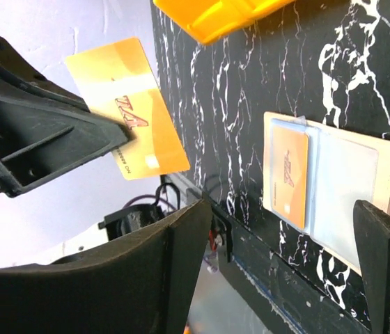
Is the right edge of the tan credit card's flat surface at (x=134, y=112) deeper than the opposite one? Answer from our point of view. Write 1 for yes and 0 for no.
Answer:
0
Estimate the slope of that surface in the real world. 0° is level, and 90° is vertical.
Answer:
50°
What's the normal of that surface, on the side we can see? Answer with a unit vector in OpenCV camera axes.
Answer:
x=-0.37, y=0.38, z=-0.85
